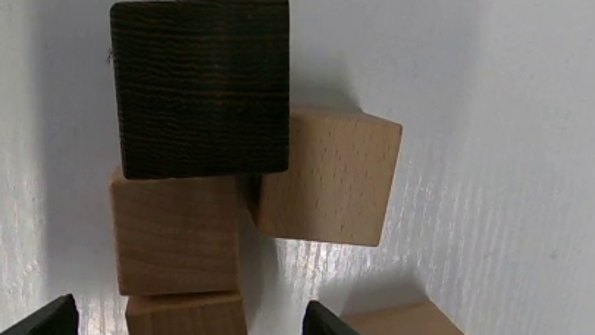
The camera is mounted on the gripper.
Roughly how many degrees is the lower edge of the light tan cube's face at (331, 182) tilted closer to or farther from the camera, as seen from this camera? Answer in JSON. {"direction": "farther", "degrees": 14}
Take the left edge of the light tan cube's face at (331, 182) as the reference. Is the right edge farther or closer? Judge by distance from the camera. Farther.
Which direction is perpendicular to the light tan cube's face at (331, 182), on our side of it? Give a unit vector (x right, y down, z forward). [0.18, 0.21, -0.96]
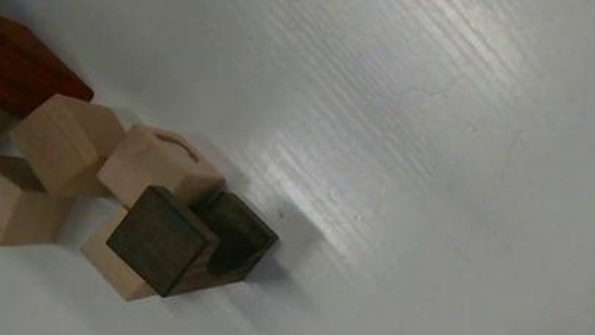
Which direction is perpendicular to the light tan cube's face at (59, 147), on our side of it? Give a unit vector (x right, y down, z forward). [-0.40, -0.09, -0.91]
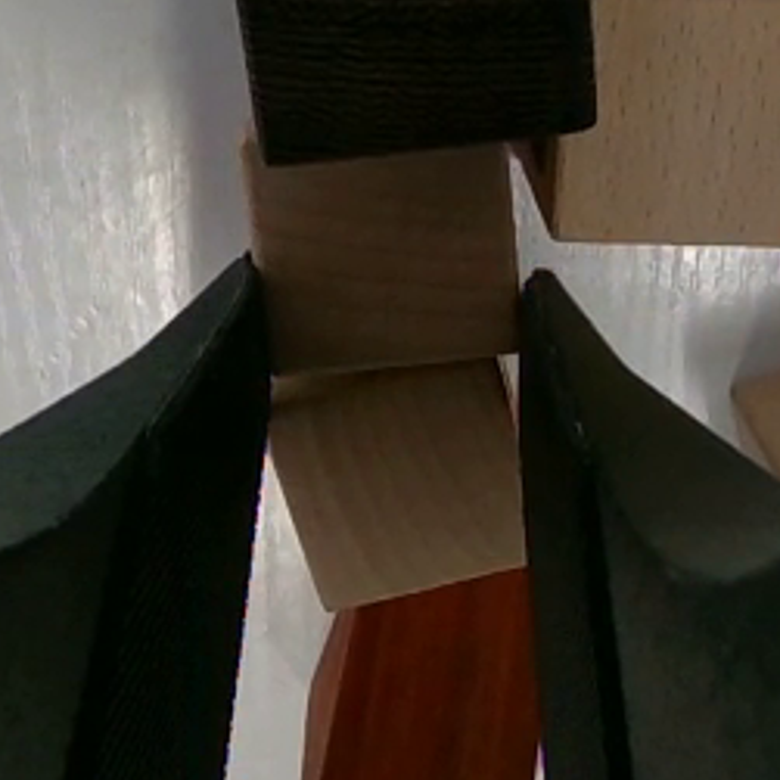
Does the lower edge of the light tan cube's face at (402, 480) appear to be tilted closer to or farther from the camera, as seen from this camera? Farther.
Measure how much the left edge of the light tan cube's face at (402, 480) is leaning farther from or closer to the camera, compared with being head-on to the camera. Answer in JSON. {"direction": "closer", "degrees": 5}
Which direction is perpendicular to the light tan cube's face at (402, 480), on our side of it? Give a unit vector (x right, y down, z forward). [0.08, 0.32, -0.94]
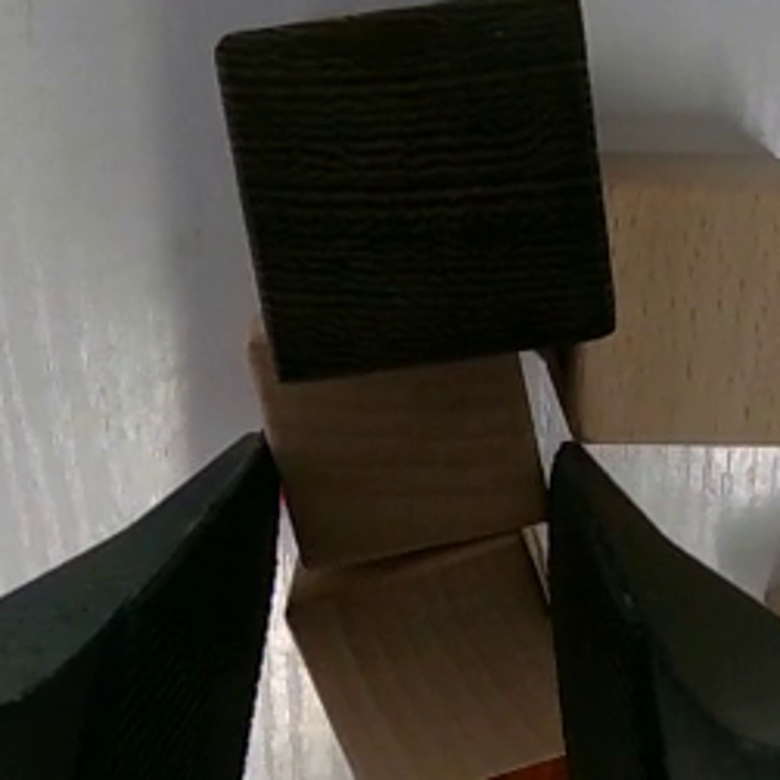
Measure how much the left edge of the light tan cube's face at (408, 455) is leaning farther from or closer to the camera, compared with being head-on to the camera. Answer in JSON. {"direction": "farther", "degrees": 1}
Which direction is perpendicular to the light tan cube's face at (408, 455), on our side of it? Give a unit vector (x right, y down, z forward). [-0.04, 0.27, -0.96]
